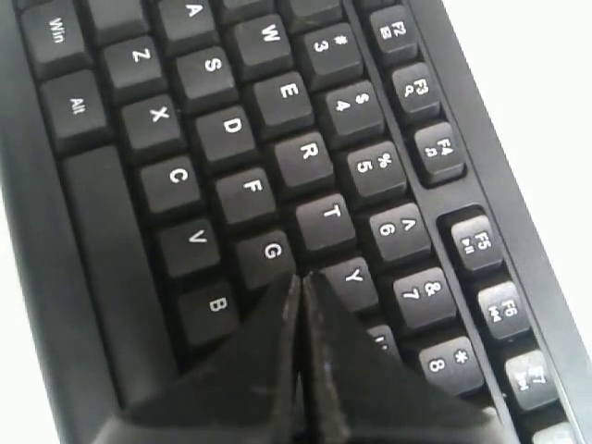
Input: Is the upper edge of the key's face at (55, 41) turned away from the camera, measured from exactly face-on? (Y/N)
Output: Y
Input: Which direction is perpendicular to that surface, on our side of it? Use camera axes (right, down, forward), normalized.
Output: x=-0.02, y=-0.11, z=-0.99
